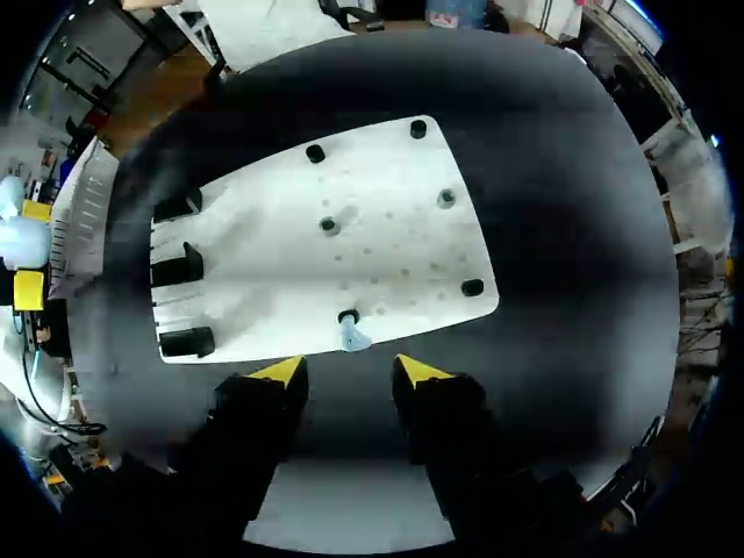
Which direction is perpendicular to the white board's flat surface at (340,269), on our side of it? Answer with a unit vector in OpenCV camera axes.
[-0.07, -0.08, -0.99]
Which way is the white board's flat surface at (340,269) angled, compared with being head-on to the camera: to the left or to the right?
left
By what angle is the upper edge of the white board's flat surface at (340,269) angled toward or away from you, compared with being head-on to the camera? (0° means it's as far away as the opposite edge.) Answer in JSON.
{"direction": "away", "degrees": 7}
